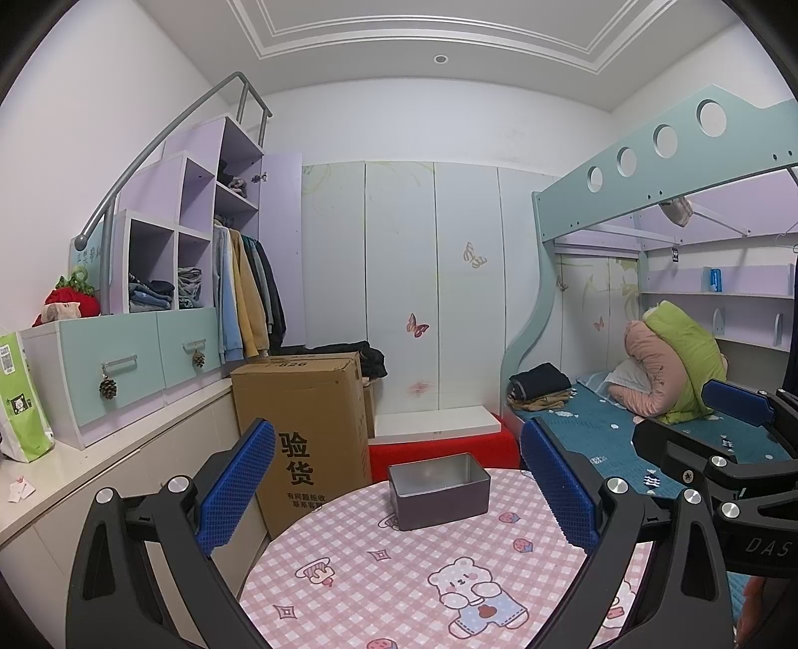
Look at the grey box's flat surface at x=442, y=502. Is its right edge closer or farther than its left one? Farther
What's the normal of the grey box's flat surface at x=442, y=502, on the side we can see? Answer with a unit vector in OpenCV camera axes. [0.18, 0.05, -0.98]
